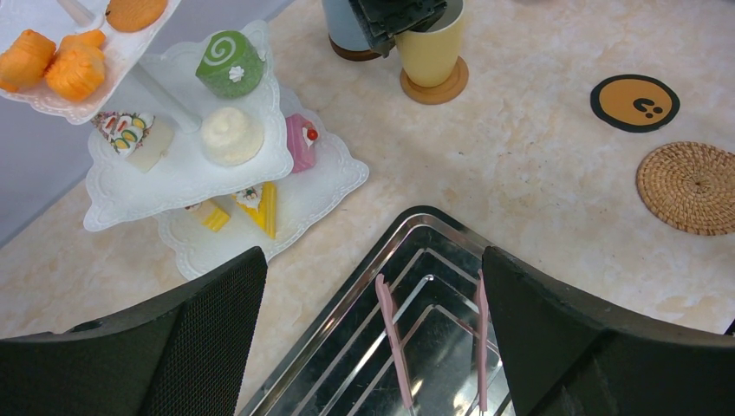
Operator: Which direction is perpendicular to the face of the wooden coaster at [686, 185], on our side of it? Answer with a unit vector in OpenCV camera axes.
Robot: [-0.20, -0.38, -0.91]
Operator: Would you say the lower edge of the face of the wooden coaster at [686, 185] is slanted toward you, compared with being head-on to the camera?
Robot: Yes
